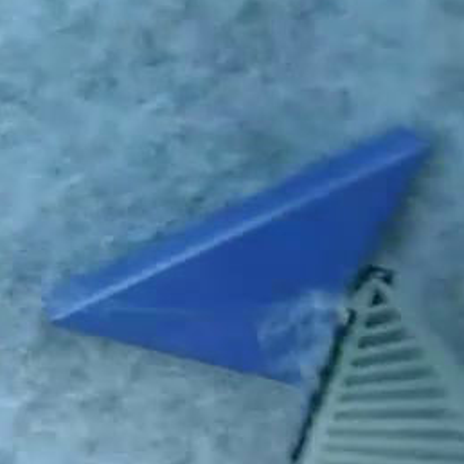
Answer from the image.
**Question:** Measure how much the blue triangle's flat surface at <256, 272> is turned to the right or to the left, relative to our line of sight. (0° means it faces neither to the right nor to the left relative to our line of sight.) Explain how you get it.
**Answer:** Normal (right, down, forward): [0.28, 0.44, -0.85]
Result: 20 deg right

